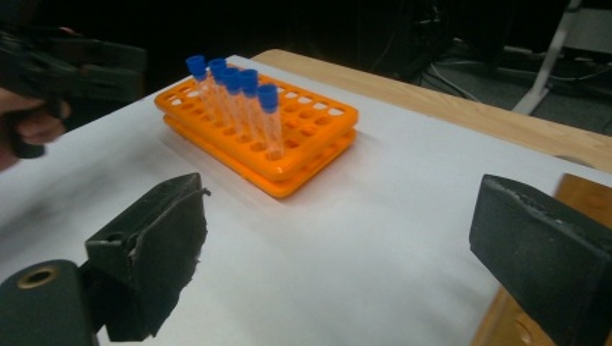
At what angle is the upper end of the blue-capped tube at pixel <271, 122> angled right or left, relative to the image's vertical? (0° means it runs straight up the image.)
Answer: 8° left
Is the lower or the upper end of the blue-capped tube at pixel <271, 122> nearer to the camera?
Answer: Upper
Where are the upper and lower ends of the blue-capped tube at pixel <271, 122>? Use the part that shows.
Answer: <266, 84> and <276, 159>
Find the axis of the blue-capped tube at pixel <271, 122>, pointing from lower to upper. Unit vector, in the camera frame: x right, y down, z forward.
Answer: x=-0.03, y=-0.68, z=-0.73
